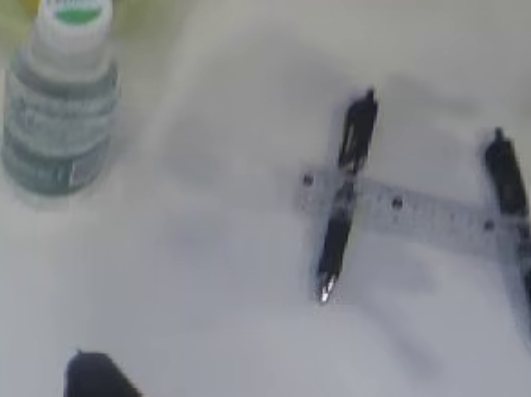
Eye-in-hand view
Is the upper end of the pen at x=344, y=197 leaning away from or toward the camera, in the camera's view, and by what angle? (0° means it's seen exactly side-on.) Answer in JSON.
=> {"direction": "away", "degrees": 30}
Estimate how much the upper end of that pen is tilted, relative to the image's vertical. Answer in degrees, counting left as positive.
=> -12
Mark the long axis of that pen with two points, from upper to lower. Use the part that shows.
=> x=367, y=89 and x=322, y=303
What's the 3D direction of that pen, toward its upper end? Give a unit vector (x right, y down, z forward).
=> (0.20, -0.85, 0.49)
